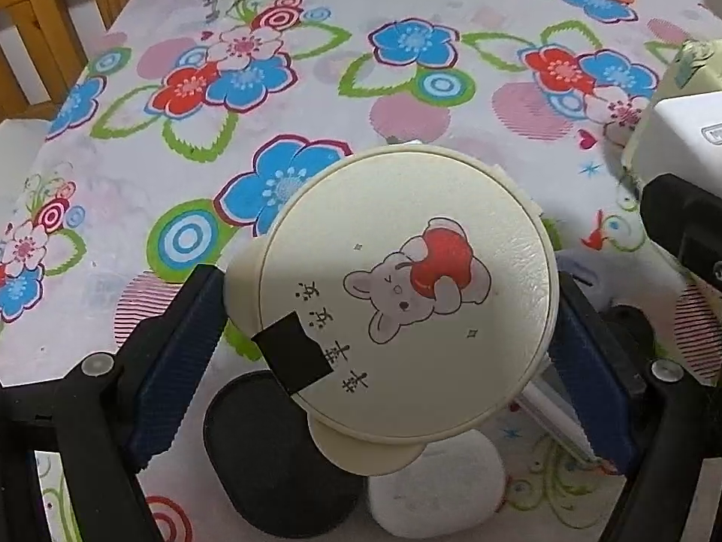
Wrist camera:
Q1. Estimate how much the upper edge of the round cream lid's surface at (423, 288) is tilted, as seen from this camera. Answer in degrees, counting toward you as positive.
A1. -7

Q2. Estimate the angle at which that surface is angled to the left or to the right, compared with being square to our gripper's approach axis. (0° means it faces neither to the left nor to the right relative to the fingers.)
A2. Left by 14°

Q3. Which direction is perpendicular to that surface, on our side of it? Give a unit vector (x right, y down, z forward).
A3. (-0.21, -0.16, -0.96)

